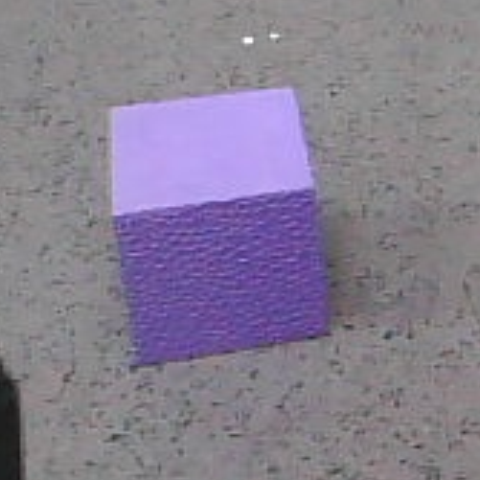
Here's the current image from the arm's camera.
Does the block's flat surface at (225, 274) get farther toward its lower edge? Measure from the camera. yes
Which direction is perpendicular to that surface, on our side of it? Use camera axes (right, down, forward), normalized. [0.11, 0.61, -0.78]
